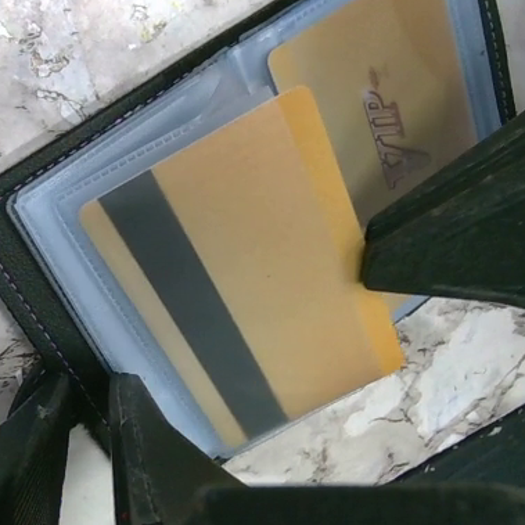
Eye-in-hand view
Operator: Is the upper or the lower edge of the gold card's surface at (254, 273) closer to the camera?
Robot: Upper
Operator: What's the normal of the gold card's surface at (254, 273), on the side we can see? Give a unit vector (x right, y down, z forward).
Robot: x=0.28, y=0.42, z=-0.86
